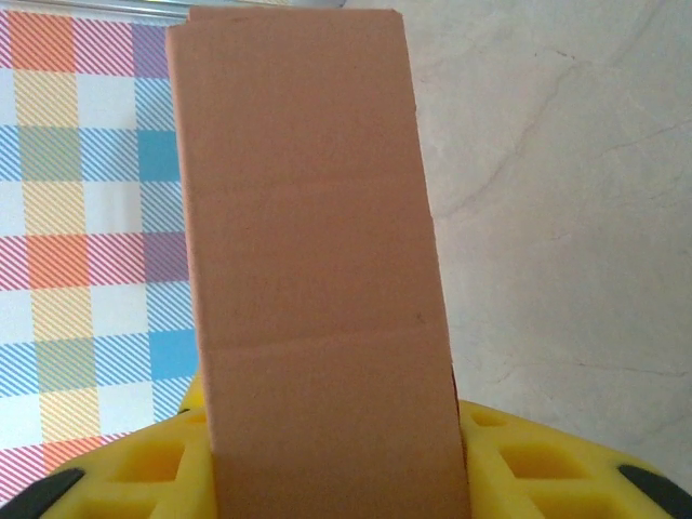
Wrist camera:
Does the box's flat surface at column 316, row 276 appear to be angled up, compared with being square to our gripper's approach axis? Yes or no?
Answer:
yes
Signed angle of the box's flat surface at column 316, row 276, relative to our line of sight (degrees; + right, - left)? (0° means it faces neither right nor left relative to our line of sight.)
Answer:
1
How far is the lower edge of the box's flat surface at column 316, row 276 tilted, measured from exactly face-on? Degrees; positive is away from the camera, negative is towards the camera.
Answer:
-1
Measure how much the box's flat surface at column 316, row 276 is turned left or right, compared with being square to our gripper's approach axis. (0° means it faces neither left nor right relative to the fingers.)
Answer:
right by 5°
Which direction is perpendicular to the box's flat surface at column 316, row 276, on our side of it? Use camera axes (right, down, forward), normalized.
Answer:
(0.08, -0.05, -1.00)
